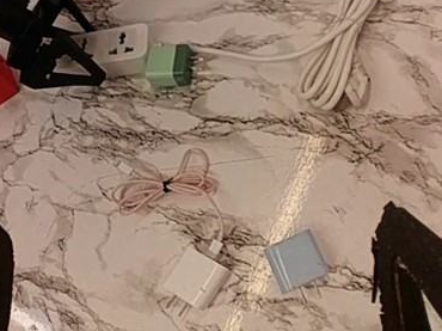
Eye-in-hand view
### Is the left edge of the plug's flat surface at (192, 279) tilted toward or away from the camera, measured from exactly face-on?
away

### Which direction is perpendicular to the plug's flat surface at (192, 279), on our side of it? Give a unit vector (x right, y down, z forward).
x=-0.19, y=-0.32, z=-0.93

